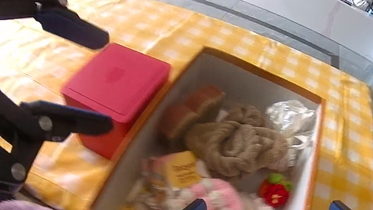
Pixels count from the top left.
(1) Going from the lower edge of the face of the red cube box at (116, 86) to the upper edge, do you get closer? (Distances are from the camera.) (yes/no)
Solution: No
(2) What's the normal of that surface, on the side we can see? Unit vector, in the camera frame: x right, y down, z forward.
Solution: [0.09, -0.66, -0.74]
